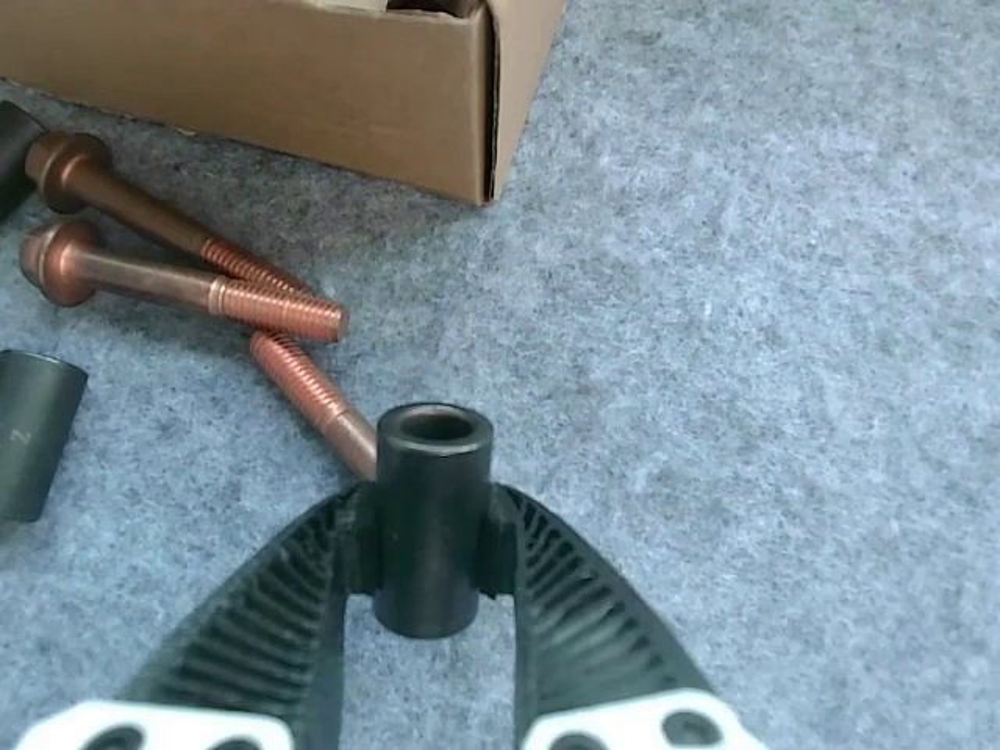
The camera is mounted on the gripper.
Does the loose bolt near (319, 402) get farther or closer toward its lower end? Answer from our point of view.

closer

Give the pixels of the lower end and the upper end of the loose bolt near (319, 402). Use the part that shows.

(380, 472) and (256, 331)

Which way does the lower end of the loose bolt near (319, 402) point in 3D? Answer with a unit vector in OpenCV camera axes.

[0.68, 0.70, -0.23]

